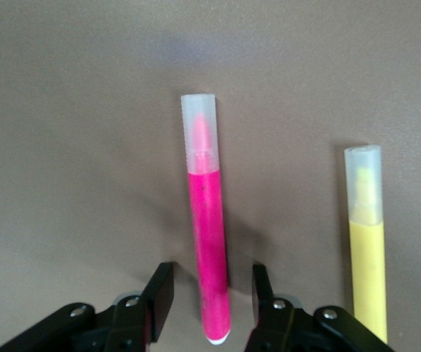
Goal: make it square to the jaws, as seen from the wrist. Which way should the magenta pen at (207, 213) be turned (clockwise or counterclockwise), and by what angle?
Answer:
turn it clockwise by 2°
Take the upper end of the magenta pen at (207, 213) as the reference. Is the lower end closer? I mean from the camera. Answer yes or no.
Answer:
no
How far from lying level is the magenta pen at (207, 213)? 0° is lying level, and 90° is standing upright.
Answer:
3°
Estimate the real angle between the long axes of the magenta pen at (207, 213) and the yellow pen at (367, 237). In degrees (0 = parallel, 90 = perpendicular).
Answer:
6°
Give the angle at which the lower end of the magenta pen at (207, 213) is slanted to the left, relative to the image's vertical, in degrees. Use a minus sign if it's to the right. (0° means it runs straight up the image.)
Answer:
-4
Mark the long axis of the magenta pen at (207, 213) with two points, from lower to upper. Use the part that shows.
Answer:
(217, 344) and (198, 94)
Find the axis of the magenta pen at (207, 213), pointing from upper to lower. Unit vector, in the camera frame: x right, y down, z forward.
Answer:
[0.07, 0.98, 0.19]
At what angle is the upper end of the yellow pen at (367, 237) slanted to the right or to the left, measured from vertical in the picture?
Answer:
to the left by 3°
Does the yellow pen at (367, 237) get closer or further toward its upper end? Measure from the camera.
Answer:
closer
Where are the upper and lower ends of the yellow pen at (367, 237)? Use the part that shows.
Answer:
(362, 145) and (371, 340)
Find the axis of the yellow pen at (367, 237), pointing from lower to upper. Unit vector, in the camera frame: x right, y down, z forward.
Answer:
[-0.17, -0.96, -0.22]
